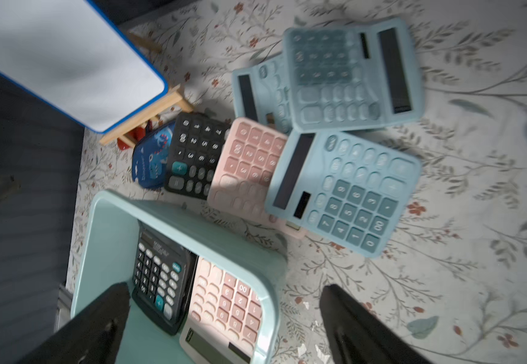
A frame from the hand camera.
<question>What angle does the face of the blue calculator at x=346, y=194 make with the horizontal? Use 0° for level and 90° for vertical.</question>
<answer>17°</answer>
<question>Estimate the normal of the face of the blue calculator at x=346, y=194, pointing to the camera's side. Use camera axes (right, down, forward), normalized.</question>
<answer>x=-0.05, y=0.06, z=-1.00</answer>
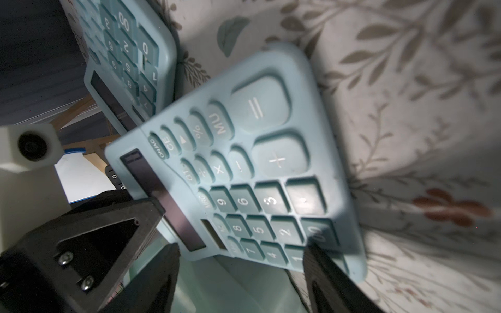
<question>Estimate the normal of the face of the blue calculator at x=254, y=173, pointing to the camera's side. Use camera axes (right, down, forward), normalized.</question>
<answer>x=-0.43, y=0.52, z=-0.74</answer>
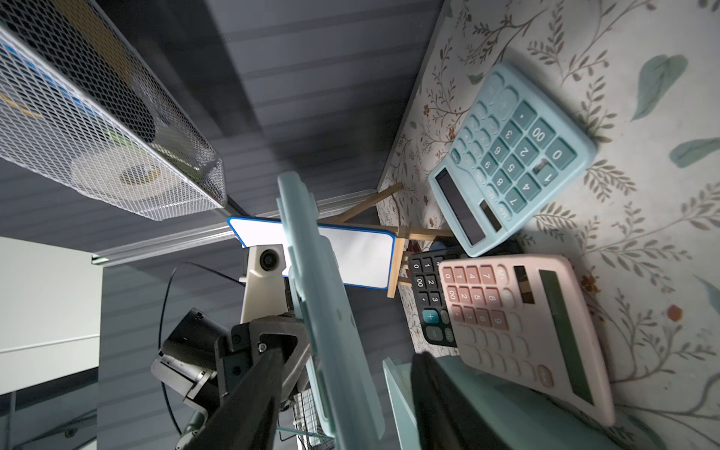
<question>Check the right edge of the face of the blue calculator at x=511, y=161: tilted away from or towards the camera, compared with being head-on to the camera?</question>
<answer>towards</answer>
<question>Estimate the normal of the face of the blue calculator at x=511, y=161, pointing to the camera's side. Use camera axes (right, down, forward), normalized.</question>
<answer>x=-0.95, y=0.16, z=-0.27</answer>
